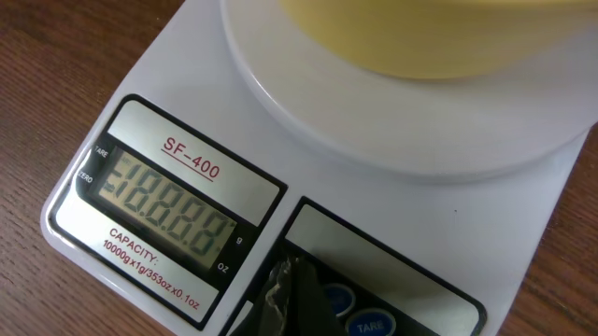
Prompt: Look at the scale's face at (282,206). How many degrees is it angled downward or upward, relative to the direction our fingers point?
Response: Up by 33 degrees

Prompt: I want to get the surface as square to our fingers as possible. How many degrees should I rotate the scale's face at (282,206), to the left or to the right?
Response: Turn it right by 5 degrees

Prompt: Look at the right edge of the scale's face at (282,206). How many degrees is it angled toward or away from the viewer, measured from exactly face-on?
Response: Toward by 7 degrees

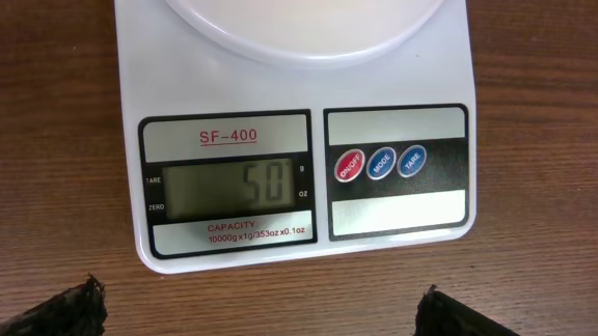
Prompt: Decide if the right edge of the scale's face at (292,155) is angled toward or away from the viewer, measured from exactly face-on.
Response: Away

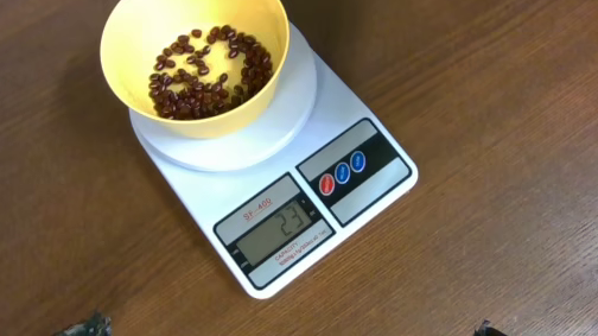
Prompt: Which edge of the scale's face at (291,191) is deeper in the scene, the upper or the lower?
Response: Upper

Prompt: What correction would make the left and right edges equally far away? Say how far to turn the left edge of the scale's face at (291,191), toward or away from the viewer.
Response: Turn it away from the viewer by 1 degree

